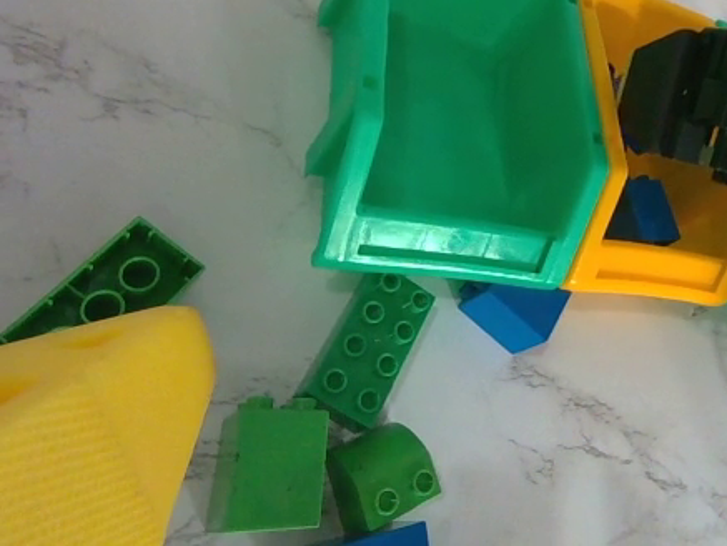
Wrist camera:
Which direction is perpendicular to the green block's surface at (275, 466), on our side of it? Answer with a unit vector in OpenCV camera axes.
x=0.34, y=-0.27, z=-0.90
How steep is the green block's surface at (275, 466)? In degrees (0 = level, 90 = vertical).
0°
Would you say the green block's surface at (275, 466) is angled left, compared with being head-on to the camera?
no
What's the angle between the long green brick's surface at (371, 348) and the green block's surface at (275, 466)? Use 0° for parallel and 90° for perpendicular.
4°
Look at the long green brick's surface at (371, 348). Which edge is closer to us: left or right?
left
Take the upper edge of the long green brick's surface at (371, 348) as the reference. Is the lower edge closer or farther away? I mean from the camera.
closer
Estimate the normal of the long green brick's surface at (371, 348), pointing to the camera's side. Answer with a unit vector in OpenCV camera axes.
x=0.39, y=-0.23, z=-0.89
